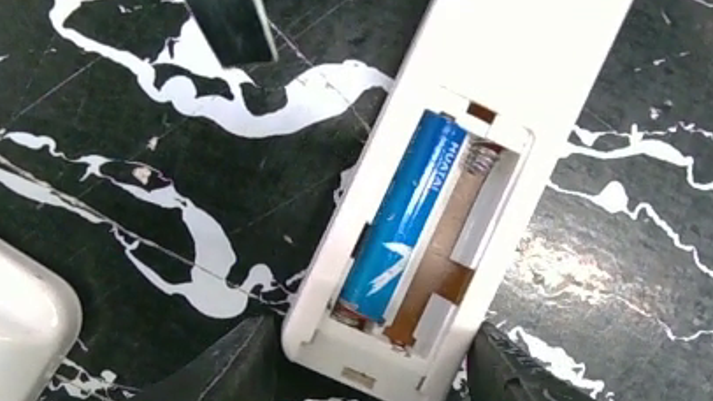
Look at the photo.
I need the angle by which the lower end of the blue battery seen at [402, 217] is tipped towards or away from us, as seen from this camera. 7 deg away
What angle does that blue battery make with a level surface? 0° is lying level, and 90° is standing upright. 9 deg
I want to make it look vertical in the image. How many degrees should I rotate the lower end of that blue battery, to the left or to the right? Turn it 25 deg right
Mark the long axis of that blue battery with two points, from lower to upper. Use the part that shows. [356, 315] and [449, 117]
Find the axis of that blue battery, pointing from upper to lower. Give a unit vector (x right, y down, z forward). x=-0.41, y=0.90, z=0.12
